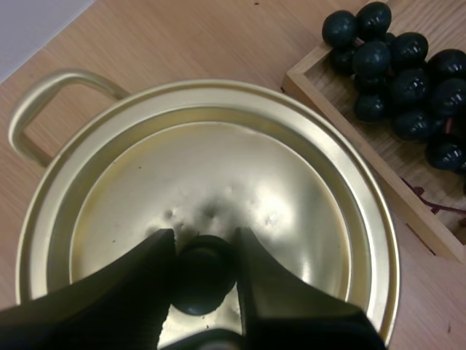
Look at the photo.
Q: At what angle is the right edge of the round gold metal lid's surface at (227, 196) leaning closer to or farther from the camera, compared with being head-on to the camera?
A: 5° closer.
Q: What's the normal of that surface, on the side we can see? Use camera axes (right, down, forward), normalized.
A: (-0.06, -0.06, -1.00)
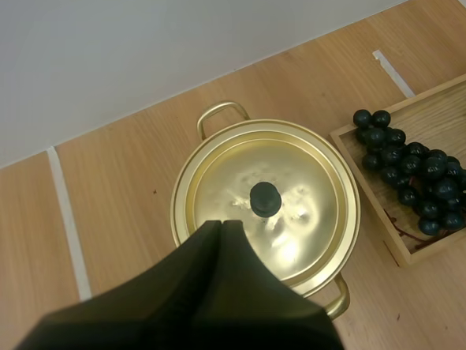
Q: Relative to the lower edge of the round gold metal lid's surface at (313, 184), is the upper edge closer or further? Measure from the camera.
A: Further.
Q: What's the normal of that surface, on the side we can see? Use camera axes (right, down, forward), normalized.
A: (-0.11, -0.34, -0.93)
